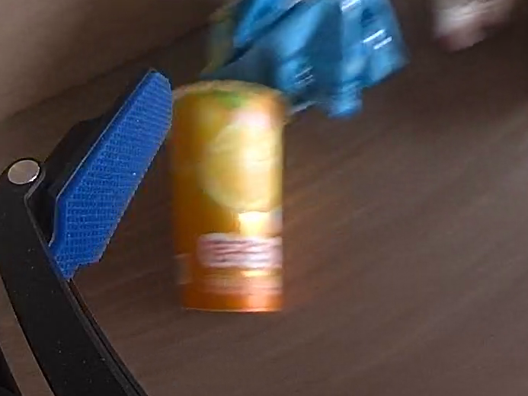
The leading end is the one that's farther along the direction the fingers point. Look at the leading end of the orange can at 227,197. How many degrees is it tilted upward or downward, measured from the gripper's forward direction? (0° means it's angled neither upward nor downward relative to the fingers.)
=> Up by 40°.
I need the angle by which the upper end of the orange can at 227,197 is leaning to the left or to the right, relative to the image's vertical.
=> Left by 2°.
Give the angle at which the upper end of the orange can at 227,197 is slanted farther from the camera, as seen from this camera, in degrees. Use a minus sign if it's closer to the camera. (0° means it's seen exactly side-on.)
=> 5
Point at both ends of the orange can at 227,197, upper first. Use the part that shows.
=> 226,79 and 235,312
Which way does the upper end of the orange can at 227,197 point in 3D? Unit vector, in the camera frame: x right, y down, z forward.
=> x=-0.03, y=-1.00, z=0.08
